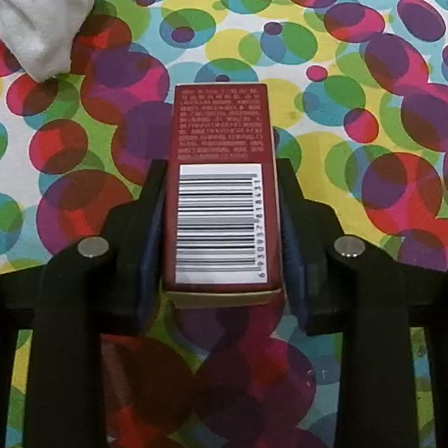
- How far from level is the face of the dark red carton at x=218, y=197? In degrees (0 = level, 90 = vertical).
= 1 degree.
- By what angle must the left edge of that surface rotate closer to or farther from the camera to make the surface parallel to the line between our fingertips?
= Turn it 2 degrees closer to the camera.
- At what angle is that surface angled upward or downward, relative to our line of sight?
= 20 degrees upward.
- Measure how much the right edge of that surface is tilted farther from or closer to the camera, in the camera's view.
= 1 degree closer to the camera.
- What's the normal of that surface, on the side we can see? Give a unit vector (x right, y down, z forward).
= [-0.01, -0.28, -0.96]
